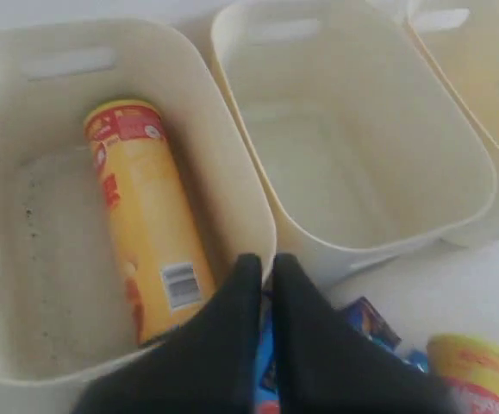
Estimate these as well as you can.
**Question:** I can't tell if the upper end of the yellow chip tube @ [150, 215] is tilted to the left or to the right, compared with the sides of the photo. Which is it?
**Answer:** to the left

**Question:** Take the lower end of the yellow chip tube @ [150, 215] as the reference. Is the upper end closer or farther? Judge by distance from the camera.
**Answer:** farther

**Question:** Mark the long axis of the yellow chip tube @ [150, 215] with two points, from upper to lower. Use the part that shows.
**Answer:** [118, 100] and [181, 329]

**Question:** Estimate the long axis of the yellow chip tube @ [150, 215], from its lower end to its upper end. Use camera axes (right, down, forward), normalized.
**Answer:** [-0.34, -0.83, 0.45]

